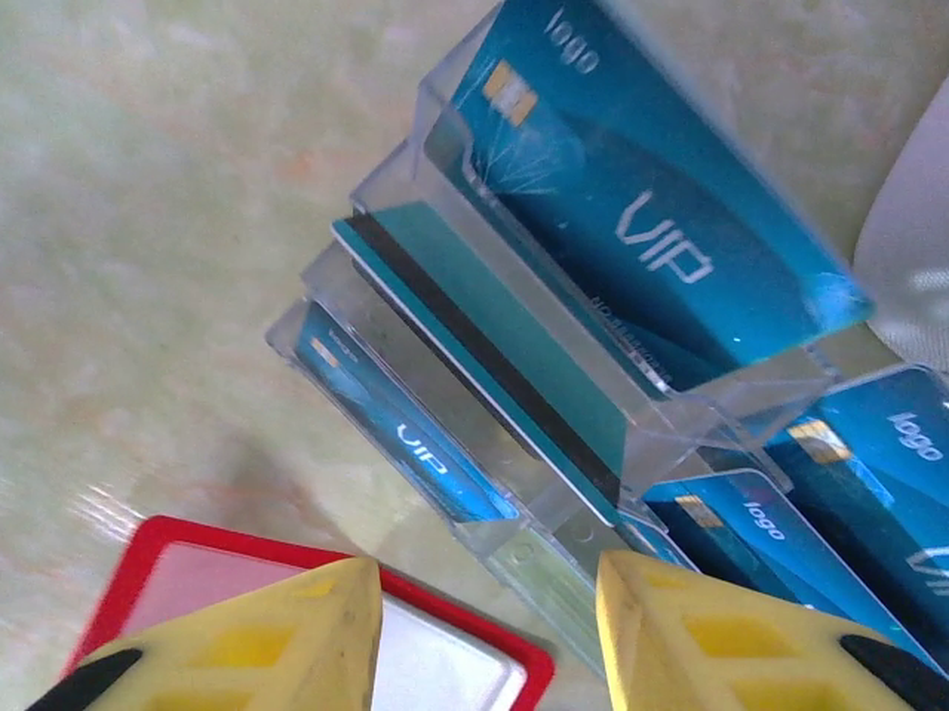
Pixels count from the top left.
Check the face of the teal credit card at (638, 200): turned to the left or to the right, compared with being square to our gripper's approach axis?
Left.
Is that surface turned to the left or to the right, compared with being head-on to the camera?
Left.
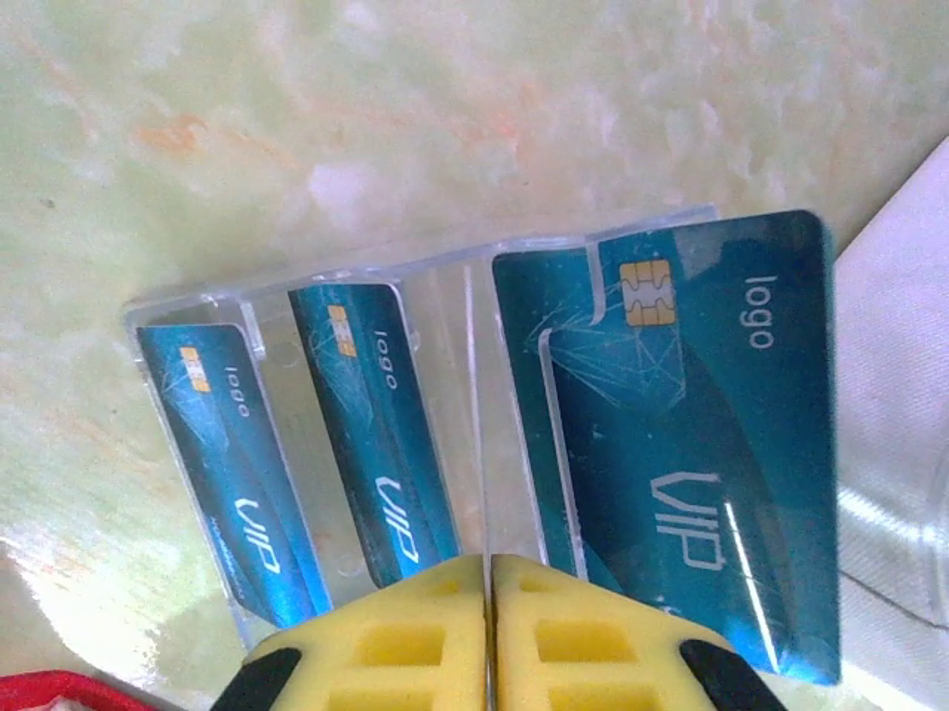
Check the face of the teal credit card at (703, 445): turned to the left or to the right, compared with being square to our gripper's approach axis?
Left.
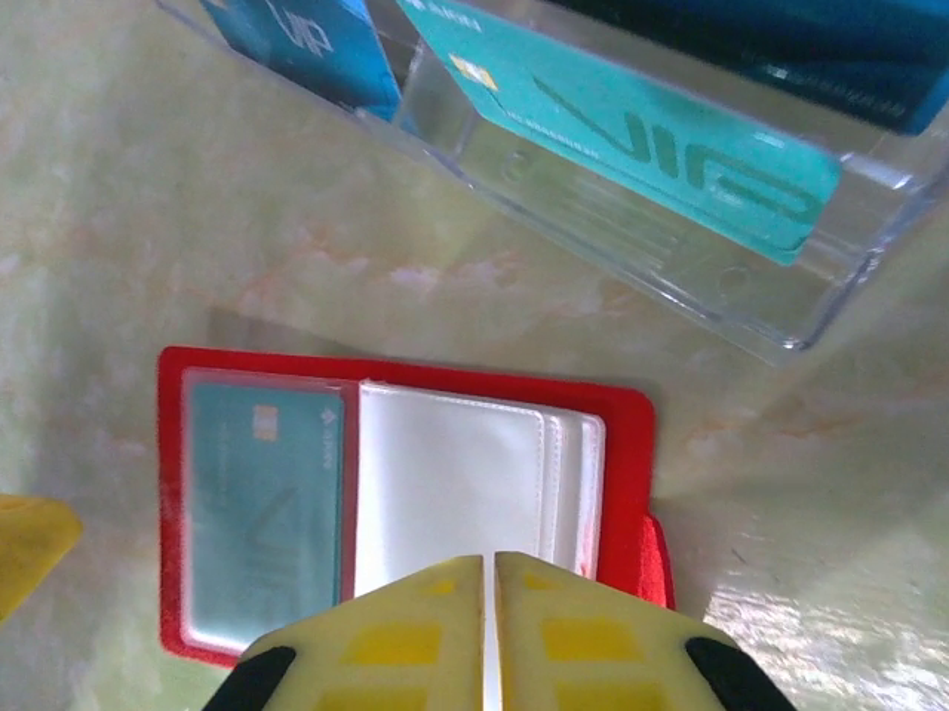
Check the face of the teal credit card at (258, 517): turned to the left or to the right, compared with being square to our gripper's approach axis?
Left.
